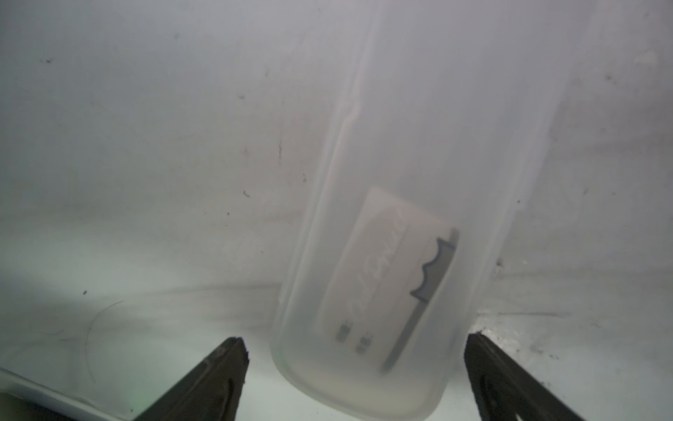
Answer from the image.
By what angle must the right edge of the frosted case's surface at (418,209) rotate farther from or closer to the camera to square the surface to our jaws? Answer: Turn it farther from the camera by 5 degrees
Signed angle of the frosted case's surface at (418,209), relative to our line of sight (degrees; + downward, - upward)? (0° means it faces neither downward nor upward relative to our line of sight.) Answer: 6
